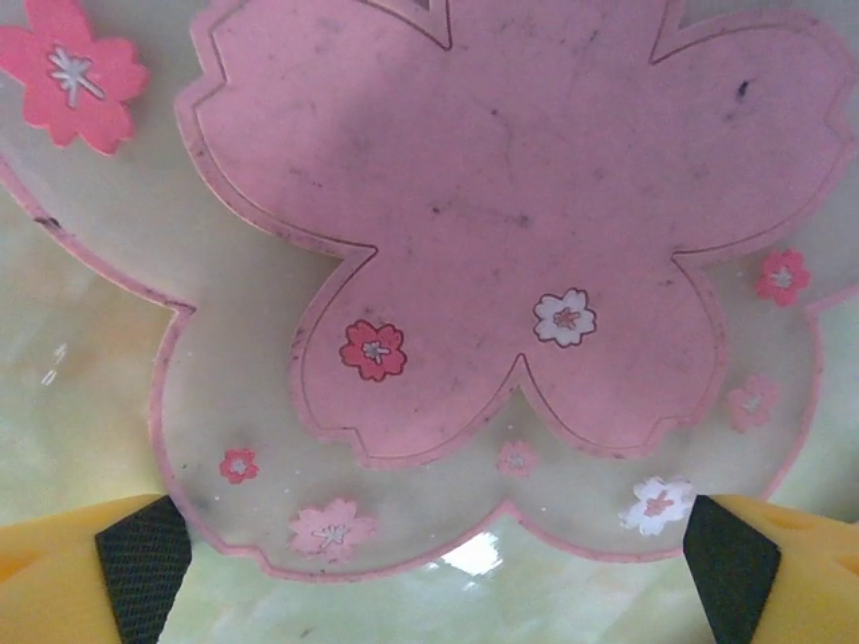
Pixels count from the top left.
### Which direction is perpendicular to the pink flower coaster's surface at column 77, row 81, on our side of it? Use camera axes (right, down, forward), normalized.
(0.13, 0.35, -0.93)

